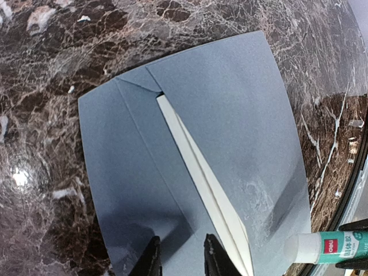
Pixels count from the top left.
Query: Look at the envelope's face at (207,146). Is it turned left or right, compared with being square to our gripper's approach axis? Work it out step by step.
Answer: Normal (right, down, forward): x=0.44, y=0.03, z=-0.90
Fingers: x=-0.02, y=-0.40, z=0.92
Result: Right
